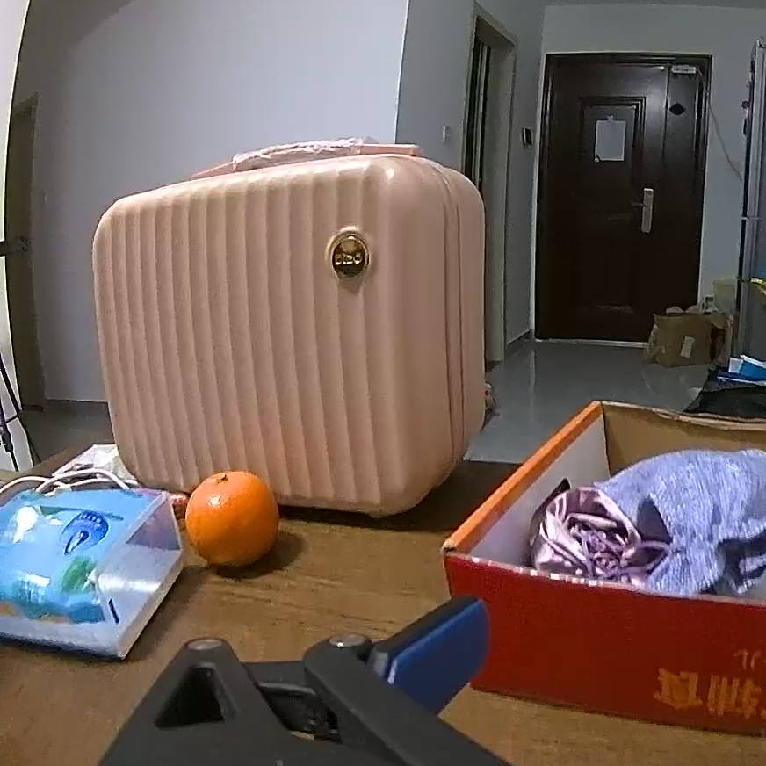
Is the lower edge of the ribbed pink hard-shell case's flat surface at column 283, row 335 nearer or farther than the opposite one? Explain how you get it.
Normal (right, down, forward): [-0.41, 0.25, -0.88]
Result: farther

